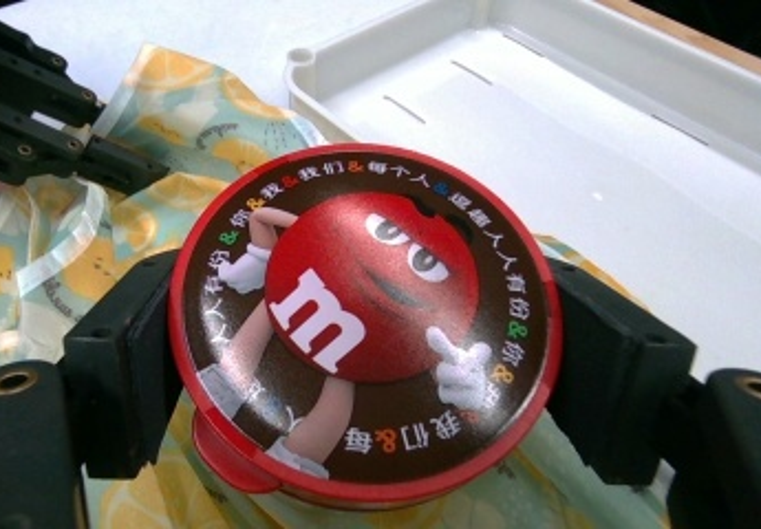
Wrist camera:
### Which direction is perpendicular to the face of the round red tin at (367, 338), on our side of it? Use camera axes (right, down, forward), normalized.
[0.14, -0.49, -0.86]

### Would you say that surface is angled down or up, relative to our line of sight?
up

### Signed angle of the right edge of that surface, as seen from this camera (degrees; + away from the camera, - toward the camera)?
7

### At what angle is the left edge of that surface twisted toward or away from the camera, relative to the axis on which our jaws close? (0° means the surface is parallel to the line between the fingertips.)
0 deg

